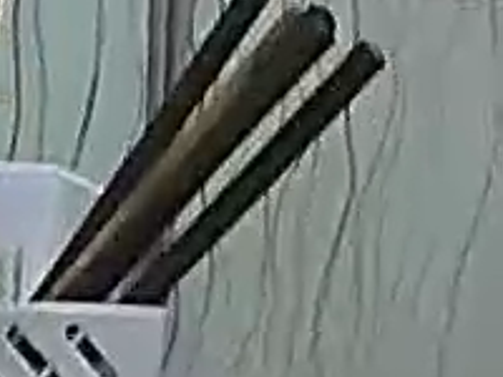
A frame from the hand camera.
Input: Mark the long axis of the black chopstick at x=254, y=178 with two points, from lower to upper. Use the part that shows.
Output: x=127, y=308 and x=378, y=48
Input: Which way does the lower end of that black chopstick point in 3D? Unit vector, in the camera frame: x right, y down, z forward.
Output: x=-0.70, y=0.70, z=0.14
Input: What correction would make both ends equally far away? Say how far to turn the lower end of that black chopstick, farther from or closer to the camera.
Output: Turn it closer to the camera by 8°.
